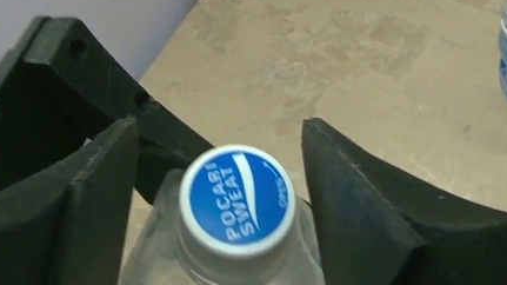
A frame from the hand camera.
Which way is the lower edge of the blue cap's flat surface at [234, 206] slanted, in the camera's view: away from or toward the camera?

Toward the camera.

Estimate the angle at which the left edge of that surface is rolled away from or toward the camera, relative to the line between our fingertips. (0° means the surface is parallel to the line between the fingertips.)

Away from the camera by 2 deg.

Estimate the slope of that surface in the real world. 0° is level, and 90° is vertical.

27 deg.

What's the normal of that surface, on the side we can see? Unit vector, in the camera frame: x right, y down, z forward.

(0.02, -0.44, -0.90)

